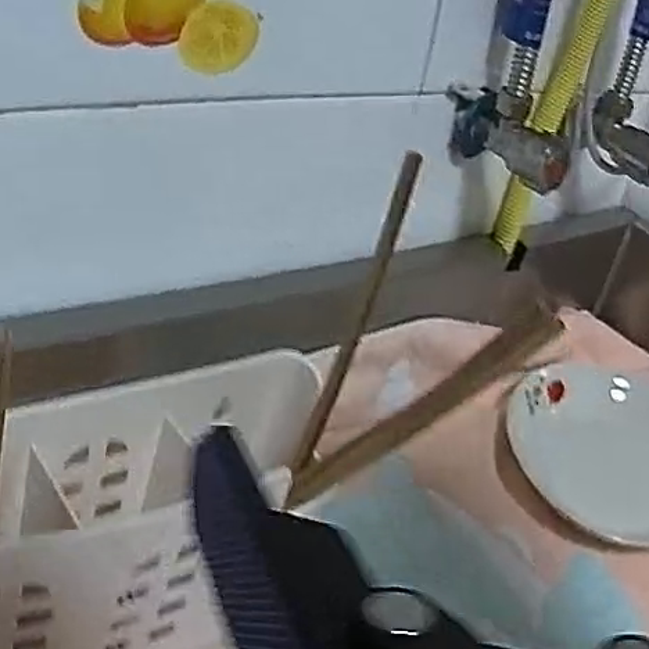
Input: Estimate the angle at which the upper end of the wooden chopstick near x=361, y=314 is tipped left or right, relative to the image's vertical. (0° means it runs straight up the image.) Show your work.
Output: Ends: upper x=417, y=152; lower x=294, y=473
Result: Right by 21 degrees
